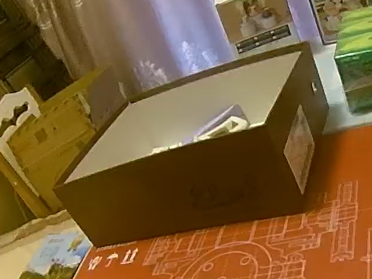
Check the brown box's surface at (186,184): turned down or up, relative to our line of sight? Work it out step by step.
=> Normal (right, down, forward): [-0.36, 0.55, -0.75]
Result: down
